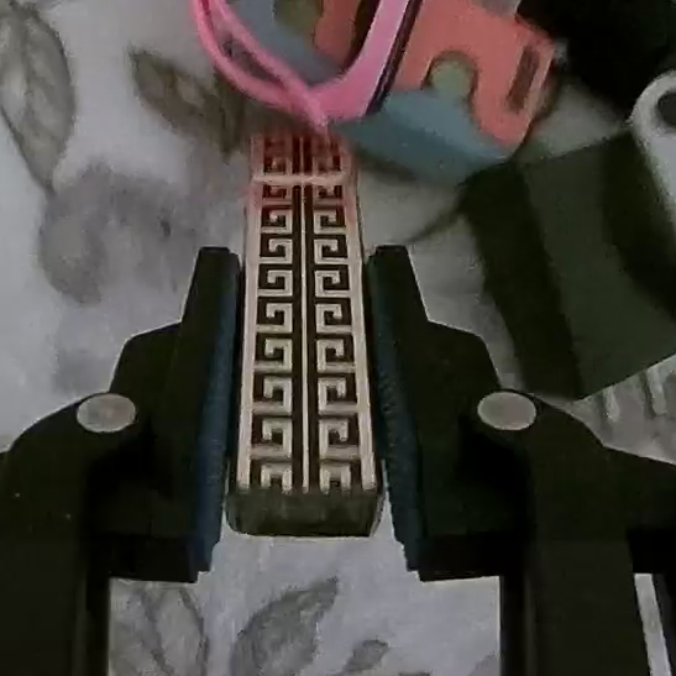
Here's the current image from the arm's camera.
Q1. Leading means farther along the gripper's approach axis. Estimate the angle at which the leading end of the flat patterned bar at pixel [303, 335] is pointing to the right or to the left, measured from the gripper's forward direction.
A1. right by 1°

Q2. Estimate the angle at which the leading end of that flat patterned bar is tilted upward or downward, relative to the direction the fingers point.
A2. up by 11°

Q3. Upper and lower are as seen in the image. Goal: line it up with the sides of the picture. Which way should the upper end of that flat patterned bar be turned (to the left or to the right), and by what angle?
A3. turn it right by 1°

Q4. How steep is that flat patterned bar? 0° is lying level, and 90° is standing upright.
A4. 42°

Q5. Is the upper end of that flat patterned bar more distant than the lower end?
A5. yes

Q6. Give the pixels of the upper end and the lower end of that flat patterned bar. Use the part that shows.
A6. [301, 131] and [306, 538]

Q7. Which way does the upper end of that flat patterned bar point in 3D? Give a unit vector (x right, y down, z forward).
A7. (-0.05, -0.72, 0.70)

